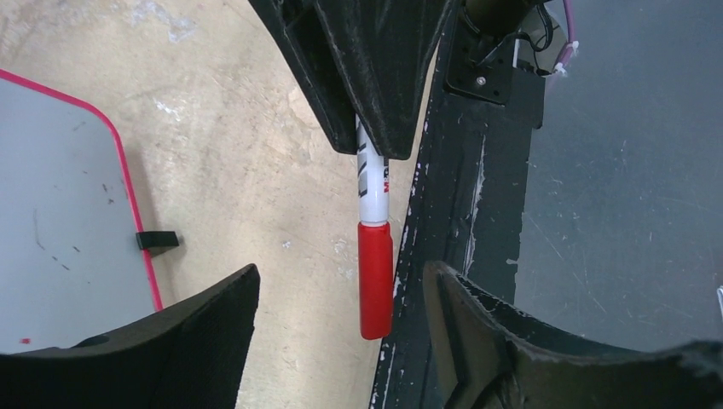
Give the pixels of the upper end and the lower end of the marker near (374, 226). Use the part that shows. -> (370, 115) and (377, 339)
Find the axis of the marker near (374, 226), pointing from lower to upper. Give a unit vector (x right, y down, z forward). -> x=-0.04, y=-0.96, z=-0.29
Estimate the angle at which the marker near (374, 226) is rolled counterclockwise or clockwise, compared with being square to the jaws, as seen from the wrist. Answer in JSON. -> {"direction": "CCW", "degrees": 3}
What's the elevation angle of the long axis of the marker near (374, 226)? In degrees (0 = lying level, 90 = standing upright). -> 30°
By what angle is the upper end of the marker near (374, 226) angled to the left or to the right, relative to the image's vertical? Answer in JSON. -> {"direction": "left", "degrees": 2}
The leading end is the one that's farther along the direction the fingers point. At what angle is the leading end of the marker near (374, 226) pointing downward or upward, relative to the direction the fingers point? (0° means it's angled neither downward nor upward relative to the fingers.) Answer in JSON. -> {"direction": "up", "degrees": 59}
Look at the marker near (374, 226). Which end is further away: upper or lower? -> lower
